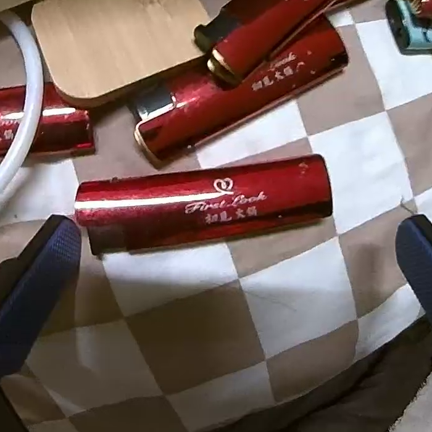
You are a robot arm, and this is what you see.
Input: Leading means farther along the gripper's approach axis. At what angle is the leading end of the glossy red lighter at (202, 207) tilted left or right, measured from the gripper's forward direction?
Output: 74 degrees right.
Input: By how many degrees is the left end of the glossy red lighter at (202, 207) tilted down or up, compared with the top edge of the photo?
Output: 7 degrees down.
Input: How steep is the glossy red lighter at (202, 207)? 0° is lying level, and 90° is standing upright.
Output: 2 degrees.
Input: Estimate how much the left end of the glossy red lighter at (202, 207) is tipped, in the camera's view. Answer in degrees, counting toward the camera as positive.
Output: 11
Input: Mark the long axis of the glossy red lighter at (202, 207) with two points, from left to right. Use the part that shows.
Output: (74, 220) and (330, 188)
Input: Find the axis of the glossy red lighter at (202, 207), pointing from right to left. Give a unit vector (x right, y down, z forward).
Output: [-0.97, 0.14, -0.20]
